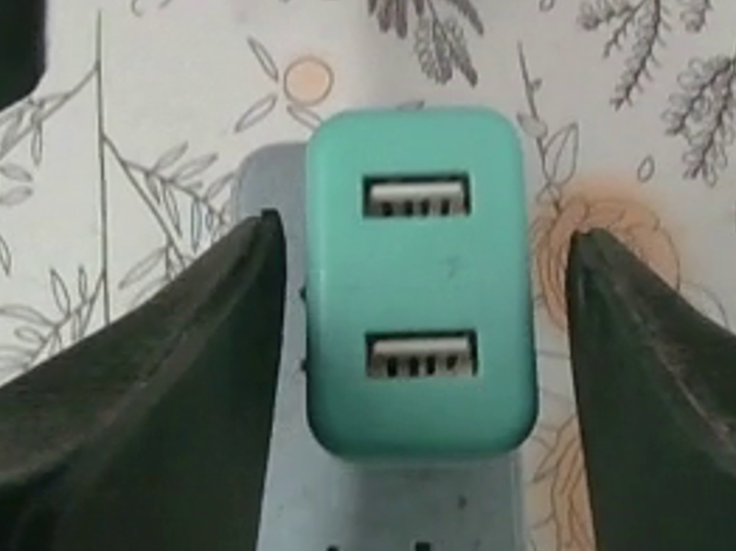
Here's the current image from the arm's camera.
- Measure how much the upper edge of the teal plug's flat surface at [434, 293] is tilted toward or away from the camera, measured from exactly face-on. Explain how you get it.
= Normal (right, down, forward): x=-0.03, y=-0.07, z=-1.00
Result: away by 3 degrees
